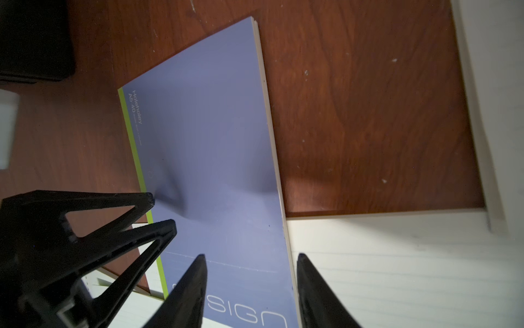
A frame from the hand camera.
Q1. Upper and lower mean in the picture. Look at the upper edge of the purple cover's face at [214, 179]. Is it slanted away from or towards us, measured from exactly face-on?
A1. towards us

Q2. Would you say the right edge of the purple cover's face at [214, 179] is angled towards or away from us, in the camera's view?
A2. towards us

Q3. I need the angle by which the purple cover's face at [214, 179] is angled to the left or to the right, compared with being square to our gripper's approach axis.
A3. to the left by 24 degrees

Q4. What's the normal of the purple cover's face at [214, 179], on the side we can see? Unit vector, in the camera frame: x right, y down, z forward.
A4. [-0.37, 0.18, -0.91]

